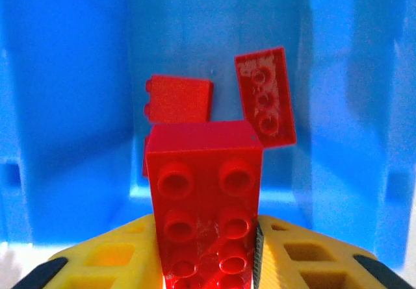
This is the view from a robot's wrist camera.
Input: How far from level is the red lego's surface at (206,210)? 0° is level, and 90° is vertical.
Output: 15 degrees
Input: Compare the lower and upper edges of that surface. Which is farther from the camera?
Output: the lower edge
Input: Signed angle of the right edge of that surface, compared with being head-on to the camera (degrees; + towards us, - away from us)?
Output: -4
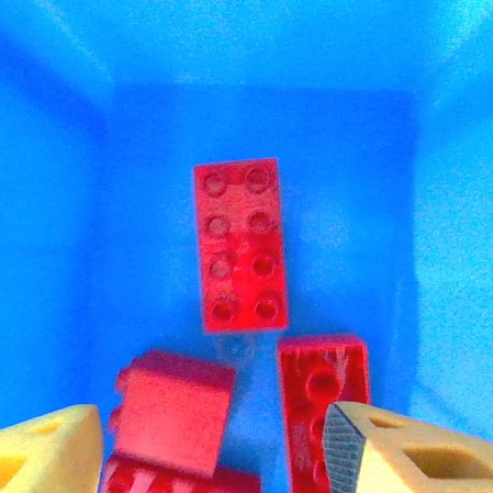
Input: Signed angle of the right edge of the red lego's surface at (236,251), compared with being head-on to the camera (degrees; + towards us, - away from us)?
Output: 3
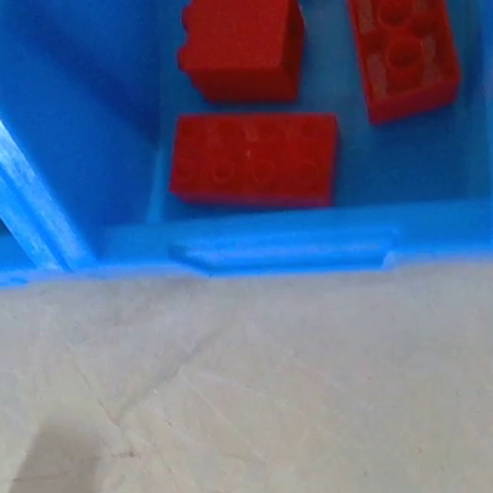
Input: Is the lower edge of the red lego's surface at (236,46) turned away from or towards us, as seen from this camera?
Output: towards us
